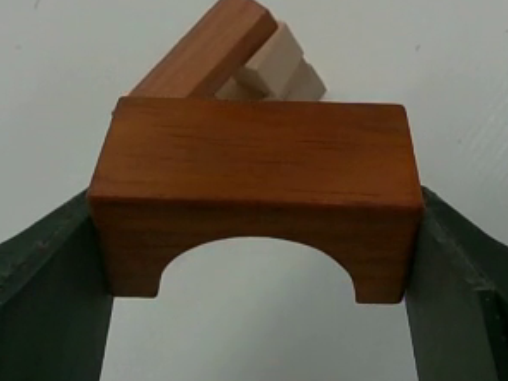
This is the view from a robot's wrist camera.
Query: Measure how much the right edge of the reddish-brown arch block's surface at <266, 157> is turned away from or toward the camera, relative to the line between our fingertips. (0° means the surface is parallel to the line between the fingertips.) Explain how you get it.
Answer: Normal (right, down, forward): [-0.01, -0.66, -0.75]
Line between the fingertips: [1.00, -0.01, -0.05]
Result: 2° away from the camera.
